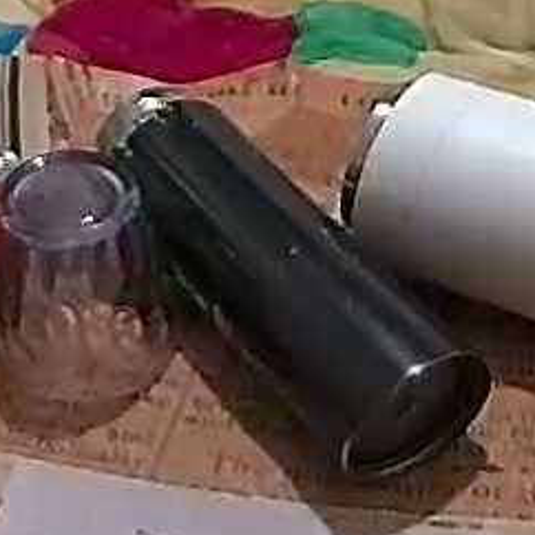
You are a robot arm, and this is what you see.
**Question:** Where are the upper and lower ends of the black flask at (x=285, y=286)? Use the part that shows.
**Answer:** (x=128, y=106) and (x=445, y=459)

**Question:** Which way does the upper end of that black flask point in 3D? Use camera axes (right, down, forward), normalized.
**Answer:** (-0.52, -0.61, 0.60)

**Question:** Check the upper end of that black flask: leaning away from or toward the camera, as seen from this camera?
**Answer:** away

